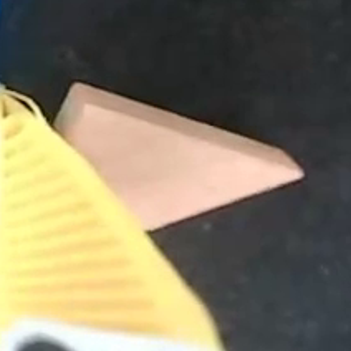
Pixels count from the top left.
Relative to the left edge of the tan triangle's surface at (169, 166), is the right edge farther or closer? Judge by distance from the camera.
farther
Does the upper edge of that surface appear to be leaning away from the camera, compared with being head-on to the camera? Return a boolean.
false
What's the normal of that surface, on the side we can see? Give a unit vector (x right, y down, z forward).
x=0.29, y=0.54, z=-0.79
